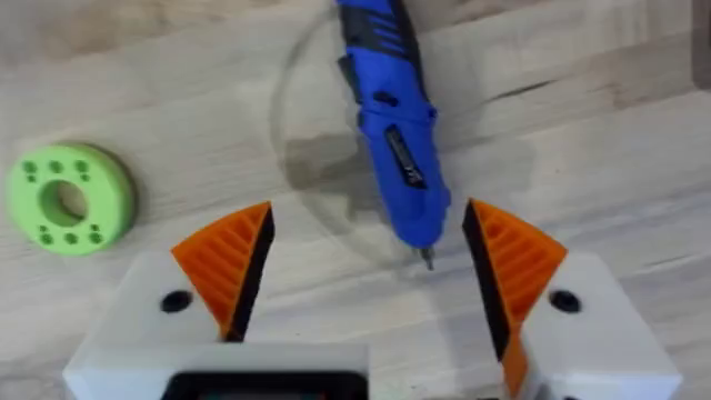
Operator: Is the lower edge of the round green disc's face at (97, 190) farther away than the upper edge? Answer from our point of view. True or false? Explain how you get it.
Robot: Normal (right, down, forward): x=-0.02, y=0.28, z=-0.96
Result: True.
